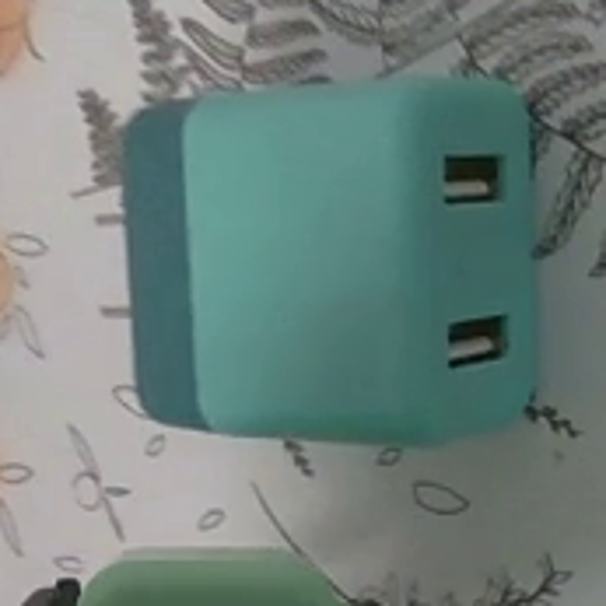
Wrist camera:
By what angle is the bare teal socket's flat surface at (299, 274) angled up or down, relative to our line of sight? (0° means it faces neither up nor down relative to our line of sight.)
Down by 4 degrees.
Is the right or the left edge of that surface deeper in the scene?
Left.
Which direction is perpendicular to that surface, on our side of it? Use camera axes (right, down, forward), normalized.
[-0.60, 0.07, -0.80]
